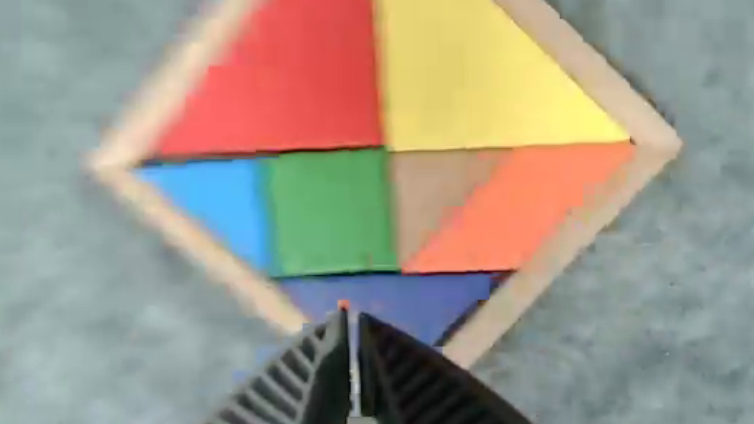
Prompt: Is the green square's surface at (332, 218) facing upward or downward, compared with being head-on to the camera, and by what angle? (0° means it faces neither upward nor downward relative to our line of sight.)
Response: 13 deg downward

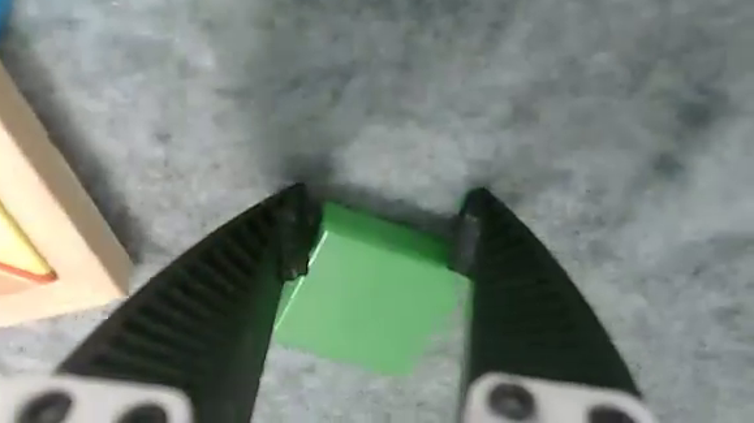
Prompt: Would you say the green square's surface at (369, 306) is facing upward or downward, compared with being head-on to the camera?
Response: downward

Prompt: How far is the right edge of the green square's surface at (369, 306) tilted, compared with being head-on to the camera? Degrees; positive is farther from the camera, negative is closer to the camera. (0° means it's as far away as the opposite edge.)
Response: 3

